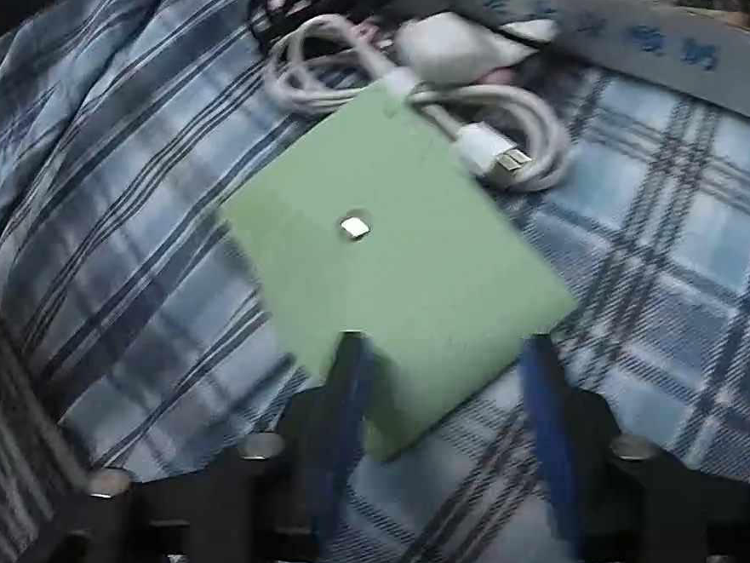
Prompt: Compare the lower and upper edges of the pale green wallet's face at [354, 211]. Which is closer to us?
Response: lower

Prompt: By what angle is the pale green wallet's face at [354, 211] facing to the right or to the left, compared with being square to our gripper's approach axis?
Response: left by 13°

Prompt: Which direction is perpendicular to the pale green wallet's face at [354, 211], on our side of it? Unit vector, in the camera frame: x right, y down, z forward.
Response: x=-0.29, y=-0.24, z=-0.92

